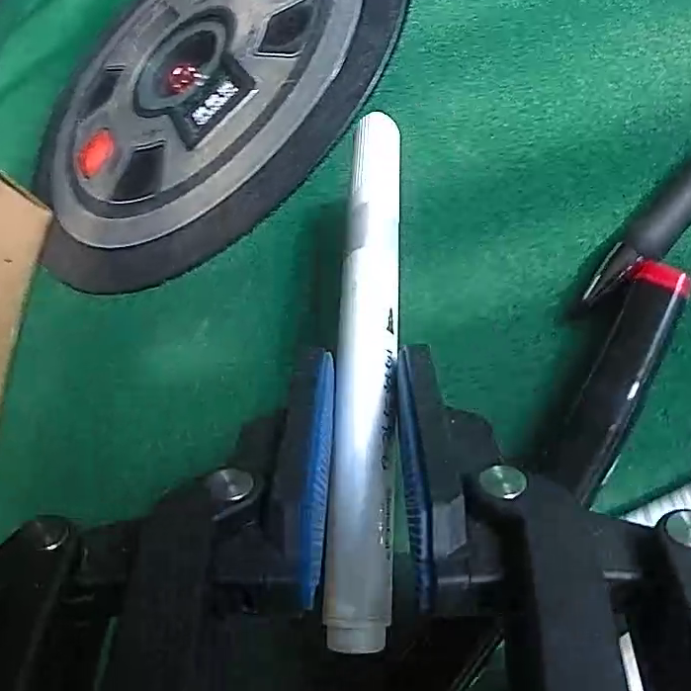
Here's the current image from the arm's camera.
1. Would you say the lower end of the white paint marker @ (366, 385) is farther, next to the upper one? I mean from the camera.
No
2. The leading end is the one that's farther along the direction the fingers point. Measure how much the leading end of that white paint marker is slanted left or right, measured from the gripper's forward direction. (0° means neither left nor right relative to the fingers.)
Right by 3 degrees
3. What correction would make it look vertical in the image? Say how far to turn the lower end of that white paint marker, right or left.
Turn it right by 3 degrees
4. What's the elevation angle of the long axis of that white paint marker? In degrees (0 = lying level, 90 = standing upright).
8 degrees
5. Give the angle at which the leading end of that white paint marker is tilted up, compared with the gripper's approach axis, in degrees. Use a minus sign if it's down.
36
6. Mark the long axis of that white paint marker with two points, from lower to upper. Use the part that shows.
(351, 653) and (379, 113)
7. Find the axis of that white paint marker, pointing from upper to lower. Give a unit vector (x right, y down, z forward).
(-0.07, 0.90, -0.44)
